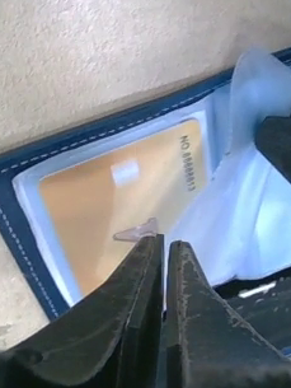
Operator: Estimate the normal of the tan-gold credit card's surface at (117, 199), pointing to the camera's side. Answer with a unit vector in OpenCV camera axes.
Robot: x=0.32, y=0.60, z=-0.74
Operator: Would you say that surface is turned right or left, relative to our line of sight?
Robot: Right.
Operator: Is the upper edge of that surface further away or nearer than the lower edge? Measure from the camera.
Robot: Nearer.
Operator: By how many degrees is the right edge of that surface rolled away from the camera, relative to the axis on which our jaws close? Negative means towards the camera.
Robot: 22
